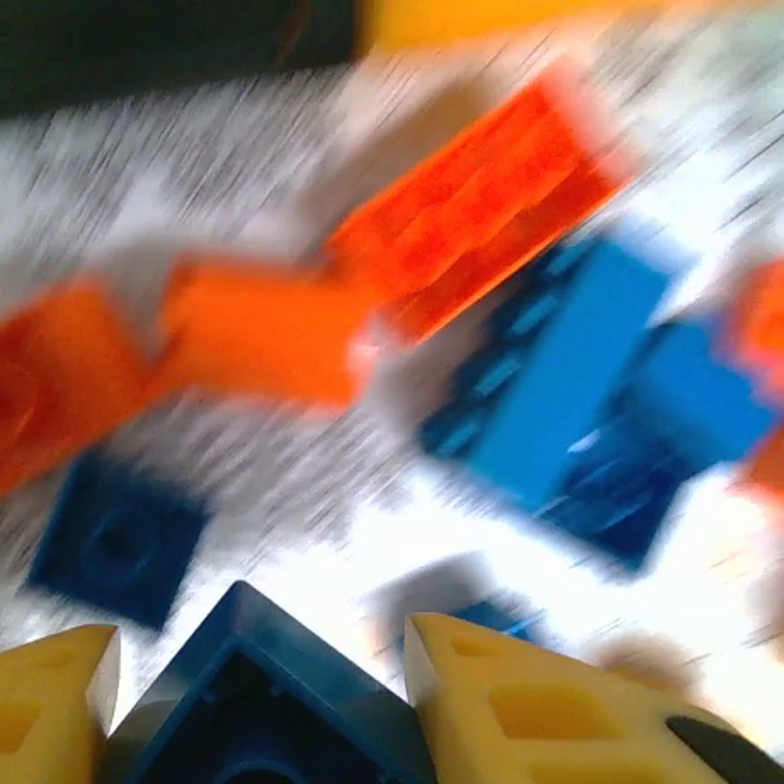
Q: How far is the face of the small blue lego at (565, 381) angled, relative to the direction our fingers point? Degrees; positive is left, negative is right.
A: -4
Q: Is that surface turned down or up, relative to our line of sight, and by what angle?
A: up by 4°
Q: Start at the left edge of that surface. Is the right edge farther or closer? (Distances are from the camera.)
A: farther
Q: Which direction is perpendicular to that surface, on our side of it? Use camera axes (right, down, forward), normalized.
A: (0.27, -0.05, -0.96)
